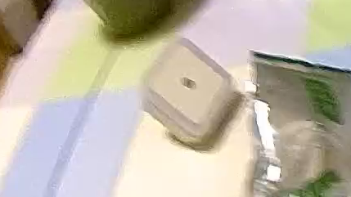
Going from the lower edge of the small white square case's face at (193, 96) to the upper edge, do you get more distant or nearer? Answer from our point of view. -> More distant.
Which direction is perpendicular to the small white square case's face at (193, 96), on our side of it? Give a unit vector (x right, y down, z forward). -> x=0.25, y=-0.44, z=-0.86
